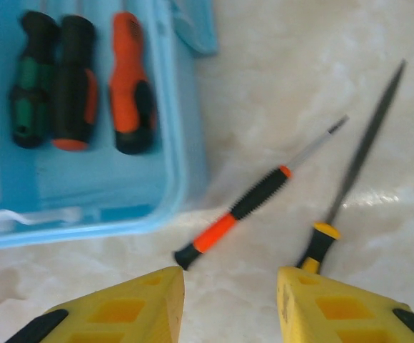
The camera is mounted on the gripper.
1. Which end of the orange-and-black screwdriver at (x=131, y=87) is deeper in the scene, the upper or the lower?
The upper end.
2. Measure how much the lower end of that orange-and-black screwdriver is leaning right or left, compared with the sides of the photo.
Right by 4 degrees.
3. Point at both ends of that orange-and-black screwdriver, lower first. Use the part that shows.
(x=136, y=153) and (x=125, y=11)
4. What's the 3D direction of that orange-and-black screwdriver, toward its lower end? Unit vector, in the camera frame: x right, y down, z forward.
[0.13, 0.97, -0.23]
